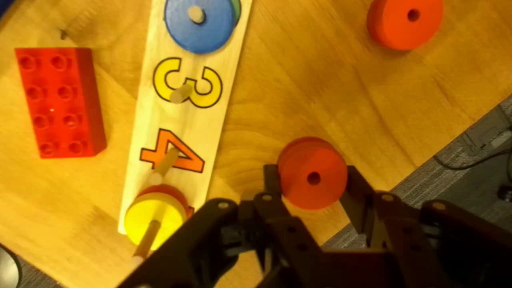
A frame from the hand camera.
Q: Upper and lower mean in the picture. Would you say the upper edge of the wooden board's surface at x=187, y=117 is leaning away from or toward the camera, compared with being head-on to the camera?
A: Toward the camera.
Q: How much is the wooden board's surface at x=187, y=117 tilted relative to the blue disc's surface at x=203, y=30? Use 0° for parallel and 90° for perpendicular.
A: 8 deg.
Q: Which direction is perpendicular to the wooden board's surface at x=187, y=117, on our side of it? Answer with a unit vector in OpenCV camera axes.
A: x=0.07, y=0.31, z=-0.95
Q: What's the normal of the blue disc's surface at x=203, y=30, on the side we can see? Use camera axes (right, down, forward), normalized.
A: x=0.08, y=0.44, z=-0.89
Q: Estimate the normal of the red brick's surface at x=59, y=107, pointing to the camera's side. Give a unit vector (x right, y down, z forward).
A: x=0.13, y=0.29, z=-0.95
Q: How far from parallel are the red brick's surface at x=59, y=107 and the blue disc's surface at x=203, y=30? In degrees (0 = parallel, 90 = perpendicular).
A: 10 deg.
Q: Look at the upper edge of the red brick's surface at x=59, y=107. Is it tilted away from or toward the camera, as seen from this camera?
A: Toward the camera.
